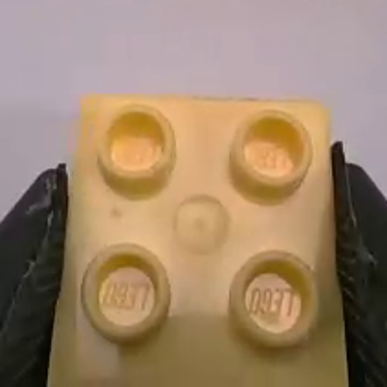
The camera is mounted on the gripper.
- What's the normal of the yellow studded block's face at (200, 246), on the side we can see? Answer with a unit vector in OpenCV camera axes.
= (0.02, -0.18, -0.98)
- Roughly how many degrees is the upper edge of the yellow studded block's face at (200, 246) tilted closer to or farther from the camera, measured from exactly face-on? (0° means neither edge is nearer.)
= 6° farther.
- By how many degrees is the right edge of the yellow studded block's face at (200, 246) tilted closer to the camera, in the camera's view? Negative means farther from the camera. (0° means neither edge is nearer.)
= -2
